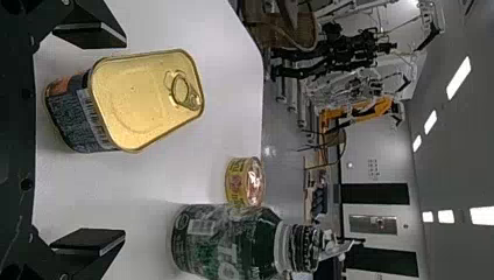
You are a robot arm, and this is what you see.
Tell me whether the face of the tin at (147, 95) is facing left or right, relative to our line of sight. right
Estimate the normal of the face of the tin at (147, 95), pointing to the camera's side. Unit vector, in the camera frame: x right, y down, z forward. (0.91, -0.08, -0.42)
